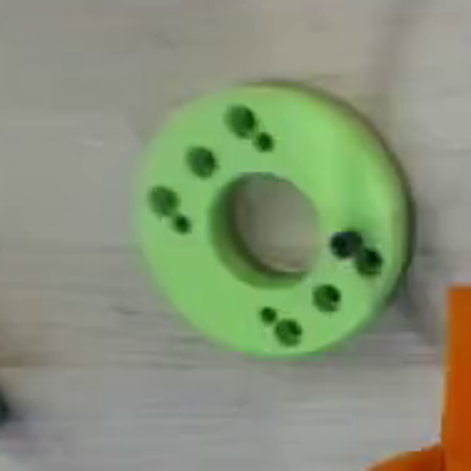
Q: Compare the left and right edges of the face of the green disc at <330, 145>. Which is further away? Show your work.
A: Normal (right, down, forward): (-0.33, 0.21, -0.92)
Result: left
